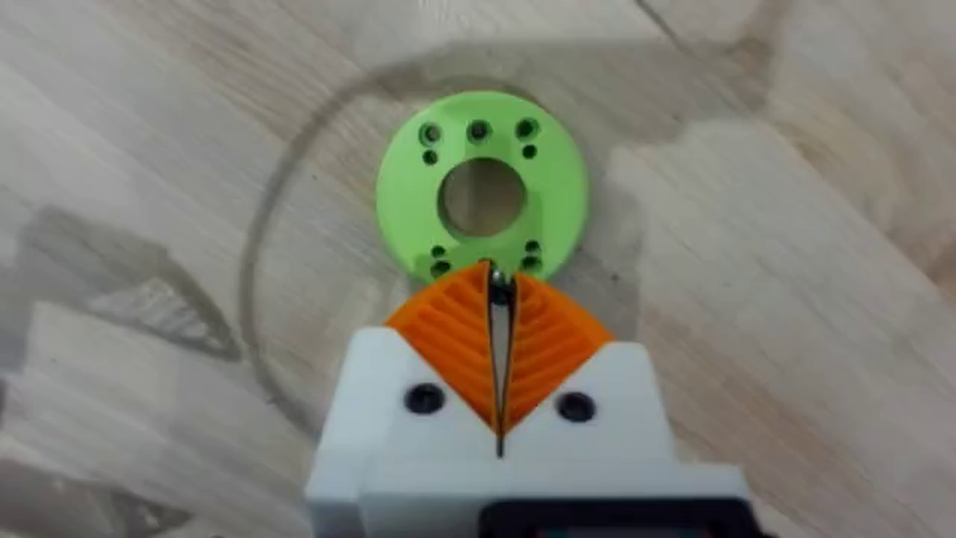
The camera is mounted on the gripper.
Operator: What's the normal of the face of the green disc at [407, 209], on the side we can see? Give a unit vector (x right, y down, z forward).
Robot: (0.01, 0.33, -0.94)
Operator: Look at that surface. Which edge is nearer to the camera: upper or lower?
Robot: upper
